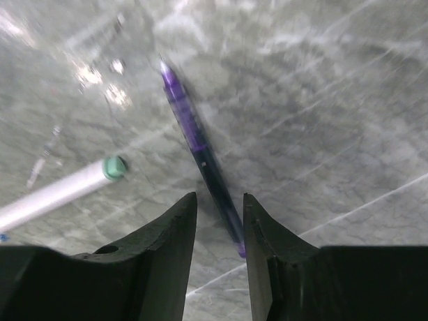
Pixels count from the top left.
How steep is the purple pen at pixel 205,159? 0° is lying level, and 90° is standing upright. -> 0 deg.
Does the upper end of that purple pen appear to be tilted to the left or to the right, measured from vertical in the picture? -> Left.
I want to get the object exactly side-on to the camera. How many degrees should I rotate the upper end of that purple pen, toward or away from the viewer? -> Turn it away from the viewer by 24 deg.
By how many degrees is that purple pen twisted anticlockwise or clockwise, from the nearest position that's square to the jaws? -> Anticlockwise by 22 deg.
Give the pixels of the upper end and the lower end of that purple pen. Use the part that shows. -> 161,59 and 247,256
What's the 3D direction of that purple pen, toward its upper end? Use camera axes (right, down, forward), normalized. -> (-0.36, -0.86, -0.36)
